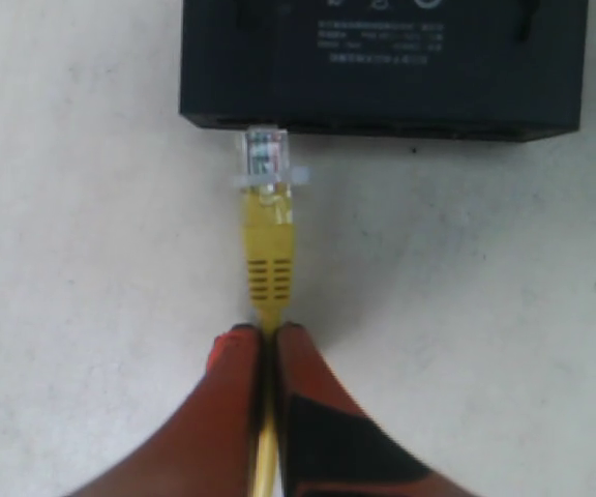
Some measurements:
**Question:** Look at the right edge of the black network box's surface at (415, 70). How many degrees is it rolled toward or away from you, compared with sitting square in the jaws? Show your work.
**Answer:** Normal (right, down, forward): [0.04, 0.10, -0.99]
Line between the fingertips: [1.00, 0.00, 0.07]
Result: toward me by 2°

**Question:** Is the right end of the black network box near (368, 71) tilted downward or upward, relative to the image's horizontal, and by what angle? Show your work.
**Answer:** Ends: right (589, 73); left (179, 68)
Result: downward by 1°

